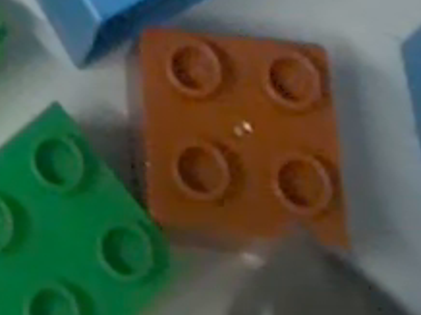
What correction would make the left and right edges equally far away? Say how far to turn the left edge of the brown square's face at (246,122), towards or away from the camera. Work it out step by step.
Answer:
Normal (right, down, forward): [0.23, -0.20, -0.95]
Result: turn it away from the camera by 15°
